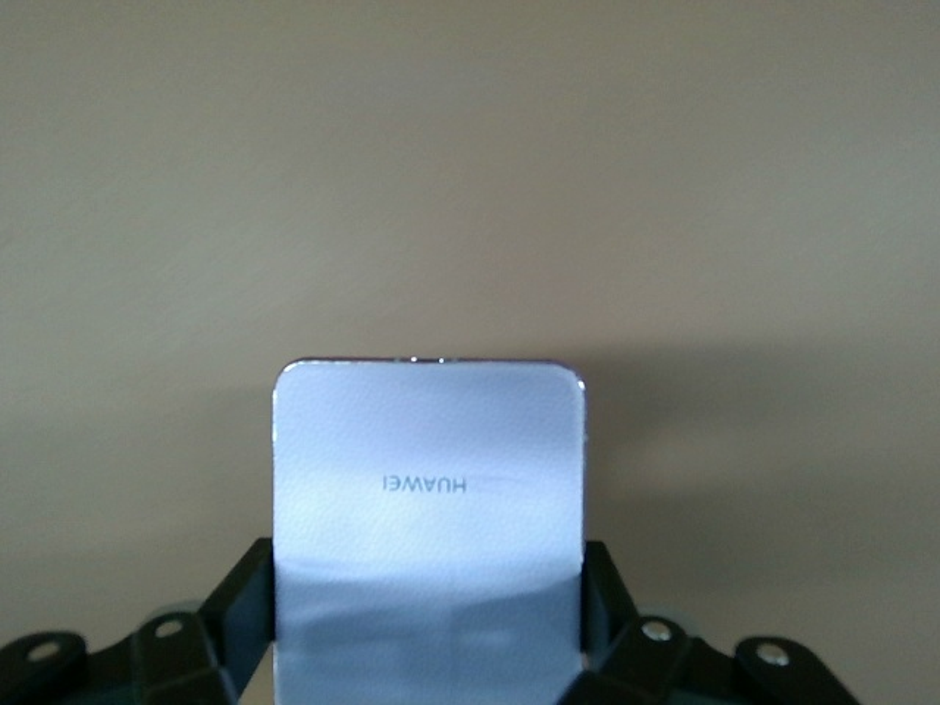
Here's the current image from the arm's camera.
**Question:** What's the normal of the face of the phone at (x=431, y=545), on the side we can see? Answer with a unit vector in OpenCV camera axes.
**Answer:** x=-0.01, y=-0.01, z=-1.00

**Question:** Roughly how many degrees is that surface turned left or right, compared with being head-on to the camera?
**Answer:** 5 degrees left

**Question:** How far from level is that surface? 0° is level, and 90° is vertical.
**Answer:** 3 degrees

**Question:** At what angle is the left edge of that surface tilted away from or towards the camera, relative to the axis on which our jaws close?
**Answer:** 1 degree away

